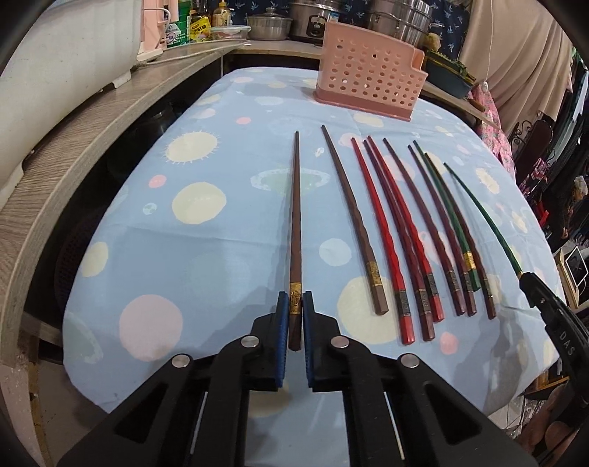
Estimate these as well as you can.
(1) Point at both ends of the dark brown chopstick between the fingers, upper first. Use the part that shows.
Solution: (296, 131) and (295, 350)
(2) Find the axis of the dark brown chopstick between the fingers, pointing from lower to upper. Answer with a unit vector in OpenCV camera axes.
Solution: x=0.01, y=-0.77, z=0.64
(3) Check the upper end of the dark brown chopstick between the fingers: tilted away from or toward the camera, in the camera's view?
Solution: away from the camera
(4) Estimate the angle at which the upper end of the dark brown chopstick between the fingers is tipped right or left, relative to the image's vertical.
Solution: 0 degrees
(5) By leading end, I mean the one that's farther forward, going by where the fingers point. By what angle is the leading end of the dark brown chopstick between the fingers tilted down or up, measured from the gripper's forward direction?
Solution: up by 36 degrees
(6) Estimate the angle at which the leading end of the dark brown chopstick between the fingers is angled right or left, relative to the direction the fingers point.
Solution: right by 1 degree
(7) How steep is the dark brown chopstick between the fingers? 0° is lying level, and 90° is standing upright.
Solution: 5 degrees
